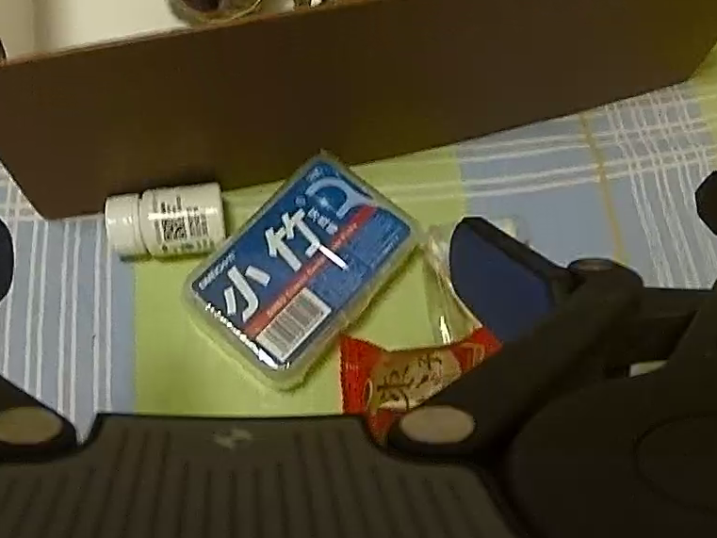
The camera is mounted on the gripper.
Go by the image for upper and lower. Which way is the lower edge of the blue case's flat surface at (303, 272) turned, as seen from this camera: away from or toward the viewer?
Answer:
toward
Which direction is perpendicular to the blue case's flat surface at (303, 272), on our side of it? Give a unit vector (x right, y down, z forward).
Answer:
x=0.12, y=-0.32, z=-0.94
